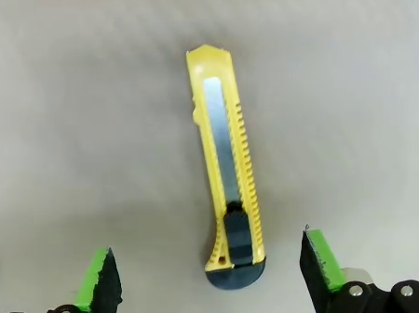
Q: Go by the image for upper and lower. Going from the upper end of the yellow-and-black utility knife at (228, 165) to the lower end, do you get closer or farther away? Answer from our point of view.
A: Farther away
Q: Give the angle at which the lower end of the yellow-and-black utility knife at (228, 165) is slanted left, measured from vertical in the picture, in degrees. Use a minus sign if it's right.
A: -10
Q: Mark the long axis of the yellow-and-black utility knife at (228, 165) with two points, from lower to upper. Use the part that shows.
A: (248, 287) and (204, 45)
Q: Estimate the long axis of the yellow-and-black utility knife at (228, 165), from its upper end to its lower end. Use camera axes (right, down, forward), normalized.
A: [0.19, 0.95, 0.25]
